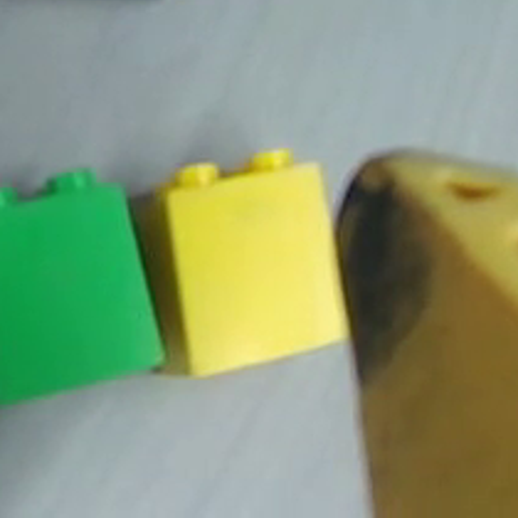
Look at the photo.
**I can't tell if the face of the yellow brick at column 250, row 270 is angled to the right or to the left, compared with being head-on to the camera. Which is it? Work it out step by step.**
Normal (right, down, forward): [0.29, -0.08, -0.95]
Result: right

